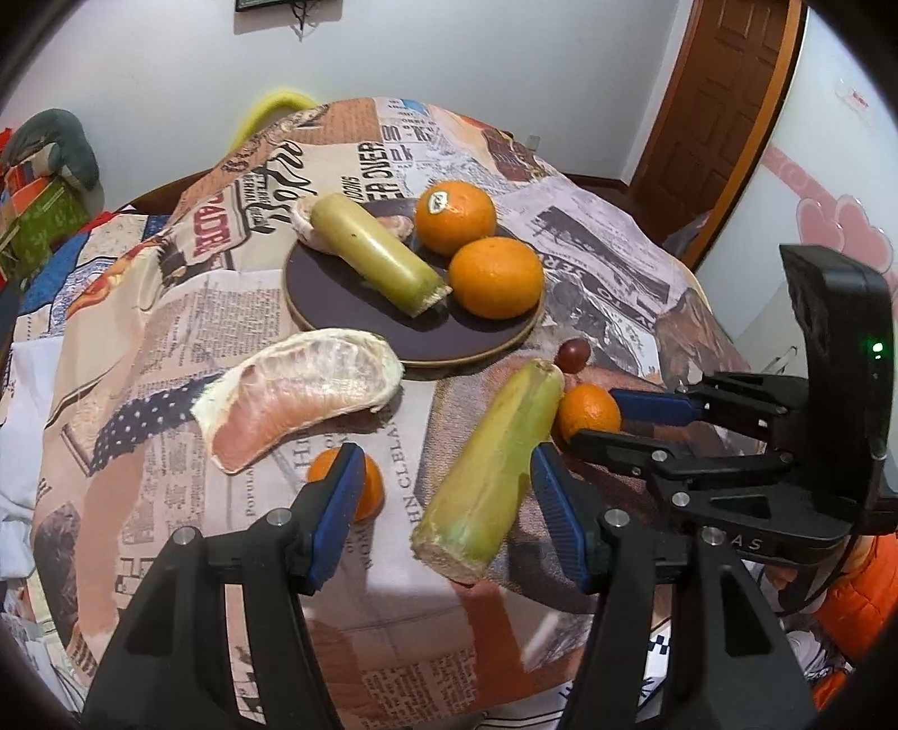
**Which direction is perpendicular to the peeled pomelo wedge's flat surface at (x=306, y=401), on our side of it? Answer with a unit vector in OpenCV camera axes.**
(0.13, -0.28, -0.95)

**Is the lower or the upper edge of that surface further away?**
Upper.

